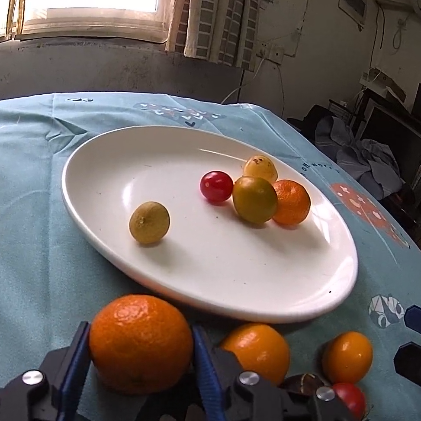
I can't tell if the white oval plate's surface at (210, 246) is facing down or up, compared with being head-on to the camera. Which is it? Up.
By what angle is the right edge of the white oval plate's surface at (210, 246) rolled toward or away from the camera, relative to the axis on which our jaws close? 7° away from the camera.
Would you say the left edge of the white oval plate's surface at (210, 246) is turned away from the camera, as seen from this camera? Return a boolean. False
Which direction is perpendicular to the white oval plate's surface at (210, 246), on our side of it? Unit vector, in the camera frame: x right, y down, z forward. (0.30, -0.79, -0.53)
